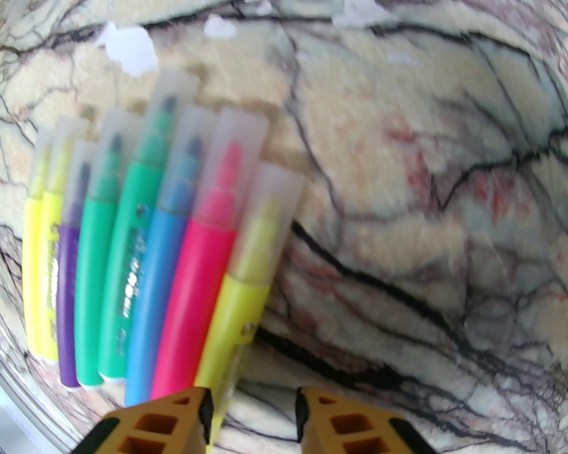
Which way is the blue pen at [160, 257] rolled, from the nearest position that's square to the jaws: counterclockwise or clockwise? Clockwise.
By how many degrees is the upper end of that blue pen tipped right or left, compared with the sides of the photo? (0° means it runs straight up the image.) Right by 12 deg.
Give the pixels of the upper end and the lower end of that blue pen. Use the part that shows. [201, 107] and [137, 408]
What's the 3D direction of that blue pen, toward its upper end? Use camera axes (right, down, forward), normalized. [0.28, -0.96, -0.06]
